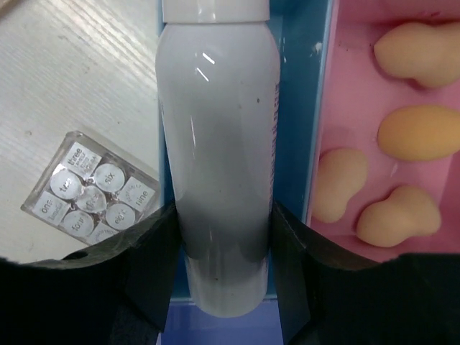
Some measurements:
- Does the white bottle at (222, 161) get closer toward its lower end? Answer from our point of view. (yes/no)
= No.
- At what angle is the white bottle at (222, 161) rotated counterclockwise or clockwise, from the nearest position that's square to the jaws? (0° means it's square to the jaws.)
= 0 deg.
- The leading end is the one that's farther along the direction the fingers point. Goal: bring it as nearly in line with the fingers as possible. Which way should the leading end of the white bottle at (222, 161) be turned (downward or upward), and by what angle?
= Turn it 68 deg down.
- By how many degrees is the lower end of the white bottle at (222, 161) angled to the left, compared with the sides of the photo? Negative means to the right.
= -1
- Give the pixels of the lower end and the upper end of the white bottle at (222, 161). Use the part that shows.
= (226, 316) and (218, 0)
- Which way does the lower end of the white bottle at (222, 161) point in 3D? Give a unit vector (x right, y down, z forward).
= (0.01, 0.88, 0.47)
